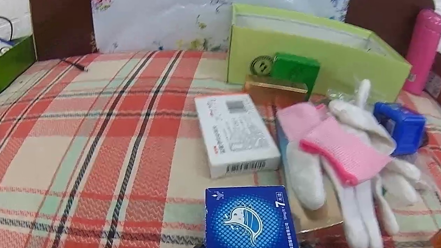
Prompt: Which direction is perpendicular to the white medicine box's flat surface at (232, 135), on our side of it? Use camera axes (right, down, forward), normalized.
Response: (0.05, -0.79, -0.61)

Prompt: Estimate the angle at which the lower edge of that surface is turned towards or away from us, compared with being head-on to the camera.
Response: 50° towards us

